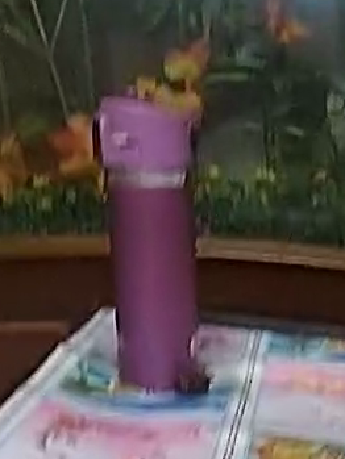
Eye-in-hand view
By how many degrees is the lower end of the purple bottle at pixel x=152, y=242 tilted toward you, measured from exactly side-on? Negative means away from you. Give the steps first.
Ends: lower x=157, y=391; upper x=142, y=96
Axis, upper to lower (right, down, forward): [0.01, 0.99, 0.14]
Result: -10
